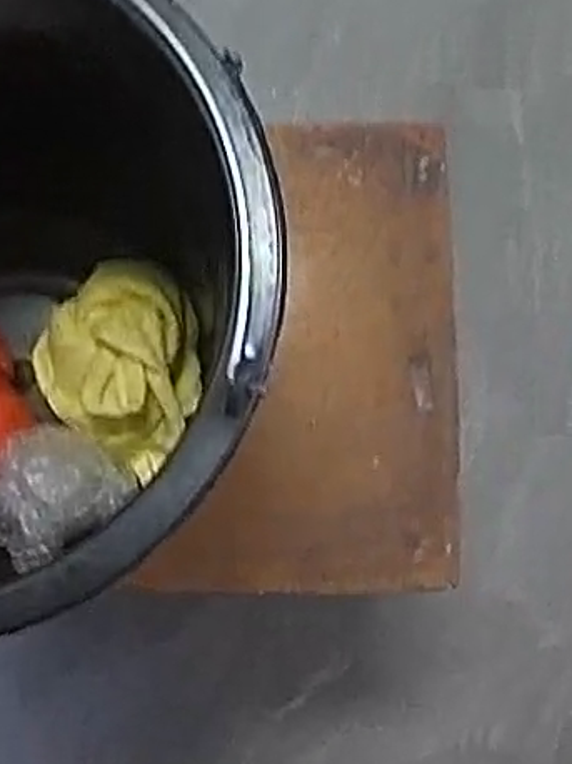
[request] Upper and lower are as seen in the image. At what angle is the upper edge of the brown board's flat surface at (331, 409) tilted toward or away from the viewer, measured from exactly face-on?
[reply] Away by 6 degrees
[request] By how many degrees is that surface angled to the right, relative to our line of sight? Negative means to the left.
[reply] 4
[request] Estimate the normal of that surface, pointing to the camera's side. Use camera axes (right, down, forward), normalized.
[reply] [0.04, -0.13, -0.99]
